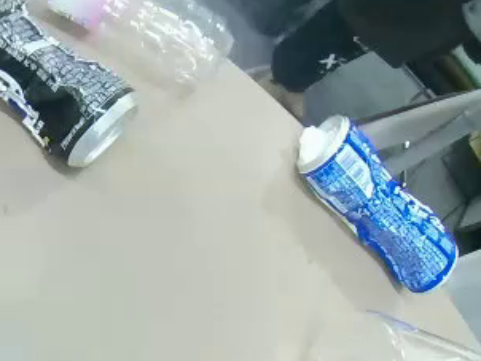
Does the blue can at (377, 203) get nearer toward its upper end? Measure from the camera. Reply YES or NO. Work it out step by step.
Ends: upper (305, 130); lower (442, 282)
Axis, lower to upper (right, down, forward): [-0.74, -0.63, -0.21]
Result: YES
